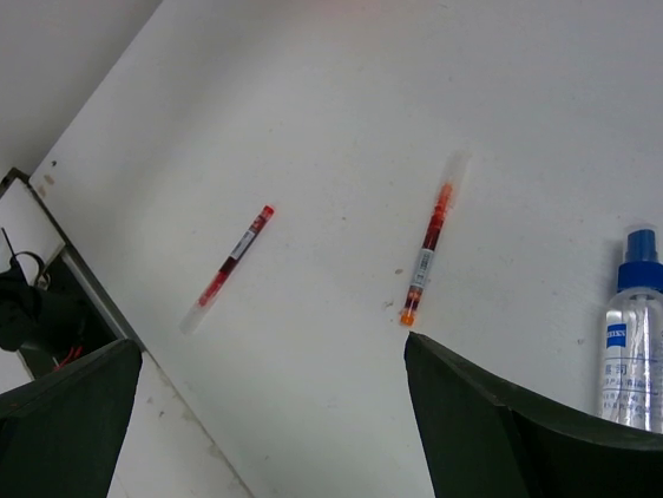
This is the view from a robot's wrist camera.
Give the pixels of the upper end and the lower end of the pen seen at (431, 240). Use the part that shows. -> (460, 151) and (403, 325)
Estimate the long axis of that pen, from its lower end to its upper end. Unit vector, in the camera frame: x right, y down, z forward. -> (0.33, -0.89, 0.30)
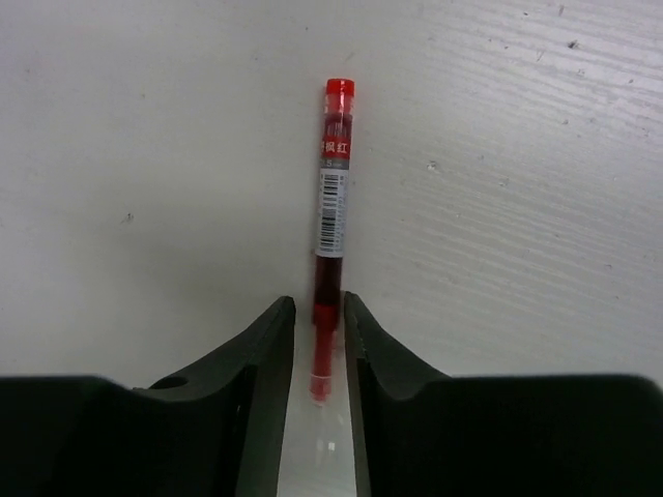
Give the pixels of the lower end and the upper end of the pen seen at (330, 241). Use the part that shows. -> (321, 402) and (339, 78)
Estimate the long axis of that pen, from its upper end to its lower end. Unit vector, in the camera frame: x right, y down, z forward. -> (-0.06, 0.99, 0.13)
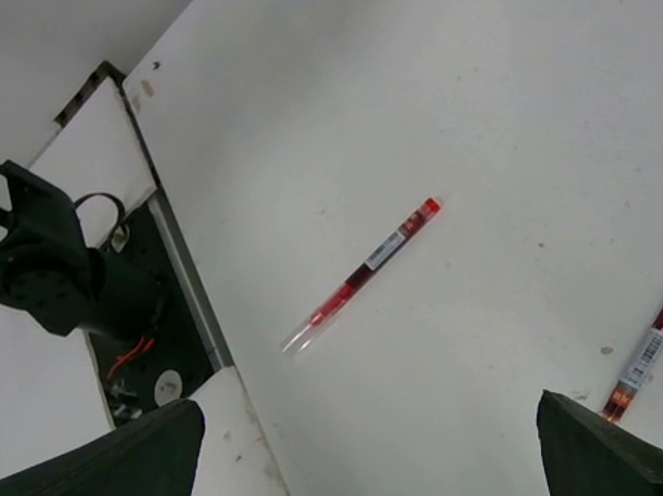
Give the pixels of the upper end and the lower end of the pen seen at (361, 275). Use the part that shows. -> (438, 197) and (285, 353)
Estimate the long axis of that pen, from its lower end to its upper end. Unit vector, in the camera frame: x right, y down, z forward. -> (0.67, -0.70, -0.24)
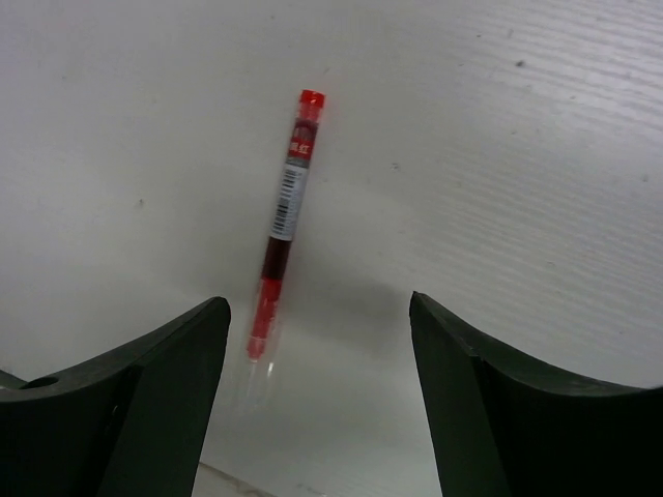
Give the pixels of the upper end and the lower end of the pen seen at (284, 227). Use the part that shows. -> (314, 91) and (254, 361)
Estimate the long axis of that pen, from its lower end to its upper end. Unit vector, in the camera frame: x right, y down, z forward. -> (0.24, -0.94, -0.24)
